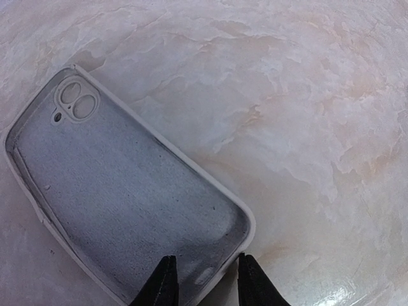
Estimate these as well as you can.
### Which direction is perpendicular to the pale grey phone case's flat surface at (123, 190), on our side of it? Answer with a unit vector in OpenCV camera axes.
[0.02, -0.28, -0.96]

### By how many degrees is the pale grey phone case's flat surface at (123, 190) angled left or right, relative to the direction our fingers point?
Right by 3 degrees.

